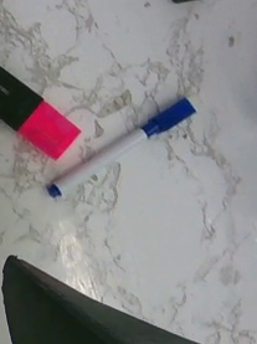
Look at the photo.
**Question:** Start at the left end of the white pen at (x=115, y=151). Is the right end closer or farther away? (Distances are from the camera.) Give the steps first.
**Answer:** Ends: right (x=191, y=104); left (x=49, y=193)
Axis, left to right (right, down, forward): [0.77, -0.53, 0.36]
Result: Farther away

